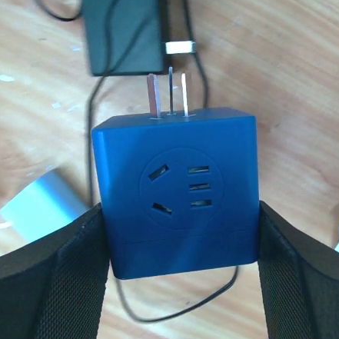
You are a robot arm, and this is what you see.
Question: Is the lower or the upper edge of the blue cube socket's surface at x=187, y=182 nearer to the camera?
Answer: upper

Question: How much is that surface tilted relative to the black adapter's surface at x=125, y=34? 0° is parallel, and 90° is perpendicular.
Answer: 15 deg

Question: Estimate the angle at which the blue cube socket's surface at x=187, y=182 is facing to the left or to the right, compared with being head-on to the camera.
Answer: right by 4 deg

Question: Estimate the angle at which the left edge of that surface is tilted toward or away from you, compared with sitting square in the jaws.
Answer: toward by 6 deg

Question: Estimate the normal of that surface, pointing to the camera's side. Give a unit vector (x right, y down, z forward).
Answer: [0.02, 0.21, -0.98]

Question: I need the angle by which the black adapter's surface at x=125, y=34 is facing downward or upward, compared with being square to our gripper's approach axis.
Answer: up by 32 deg

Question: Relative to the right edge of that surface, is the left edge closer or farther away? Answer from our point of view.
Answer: farther away

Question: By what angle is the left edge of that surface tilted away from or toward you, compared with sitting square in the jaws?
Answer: away by 8 deg

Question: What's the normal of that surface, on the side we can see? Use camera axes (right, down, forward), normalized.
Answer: [-0.22, 0.31, -0.92]

